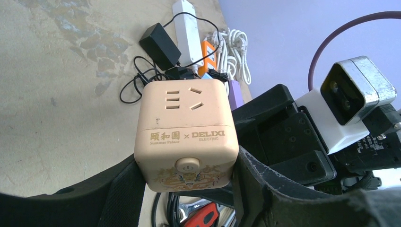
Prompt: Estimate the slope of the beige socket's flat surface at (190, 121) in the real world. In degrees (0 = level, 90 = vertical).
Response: 51 degrees

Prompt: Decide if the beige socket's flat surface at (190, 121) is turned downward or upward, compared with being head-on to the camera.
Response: Up

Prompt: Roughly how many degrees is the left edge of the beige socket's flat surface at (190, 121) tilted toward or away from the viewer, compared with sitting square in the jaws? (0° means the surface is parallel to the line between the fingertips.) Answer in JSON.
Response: {"direction": "toward", "degrees": 2}

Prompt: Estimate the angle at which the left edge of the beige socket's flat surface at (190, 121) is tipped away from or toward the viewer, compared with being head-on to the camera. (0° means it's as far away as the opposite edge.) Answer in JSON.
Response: {"direction": "none", "degrees": 0}

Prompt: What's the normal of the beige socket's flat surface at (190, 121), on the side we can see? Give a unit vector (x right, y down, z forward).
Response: [0.04, -0.54, -0.84]

